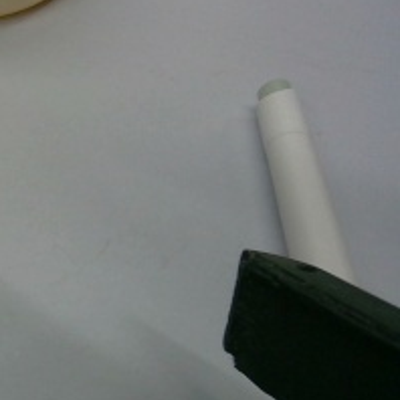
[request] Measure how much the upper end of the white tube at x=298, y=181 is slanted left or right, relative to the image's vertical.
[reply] Left by 16 deg
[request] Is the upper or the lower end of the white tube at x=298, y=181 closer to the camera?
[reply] Lower
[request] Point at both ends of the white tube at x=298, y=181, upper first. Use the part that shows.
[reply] x=268, y=82 and x=328, y=284
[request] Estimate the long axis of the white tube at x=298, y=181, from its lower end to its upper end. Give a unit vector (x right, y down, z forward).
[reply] (-0.11, -0.80, 0.59)
